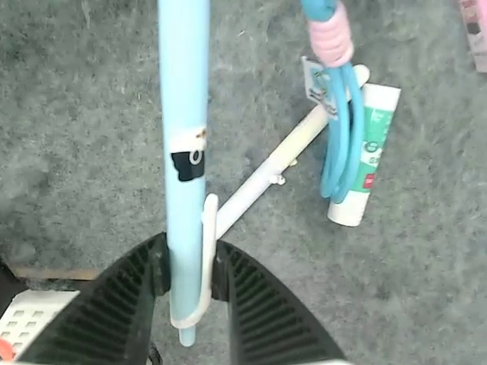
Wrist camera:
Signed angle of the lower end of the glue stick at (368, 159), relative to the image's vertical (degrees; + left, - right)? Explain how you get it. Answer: Ends: lower (350, 227); upper (388, 86)
Result: 15
